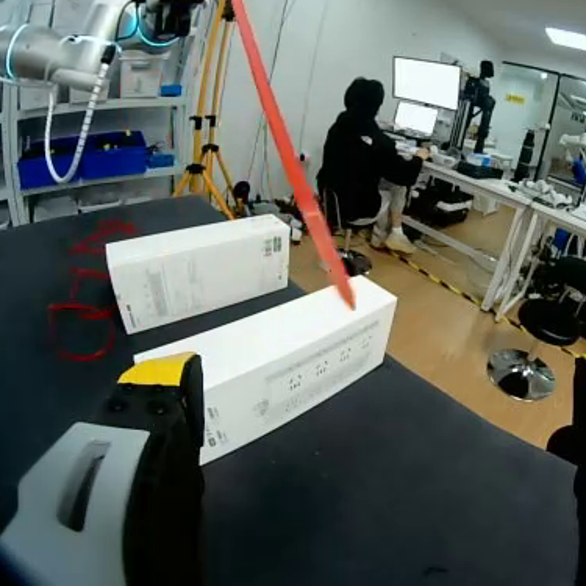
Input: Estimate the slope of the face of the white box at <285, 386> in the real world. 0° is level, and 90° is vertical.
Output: 88°
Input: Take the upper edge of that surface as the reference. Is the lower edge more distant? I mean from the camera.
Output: yes
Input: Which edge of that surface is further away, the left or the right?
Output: the right edge
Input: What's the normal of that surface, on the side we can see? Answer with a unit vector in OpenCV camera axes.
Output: x=0.57, y=0.48, z=-0.67
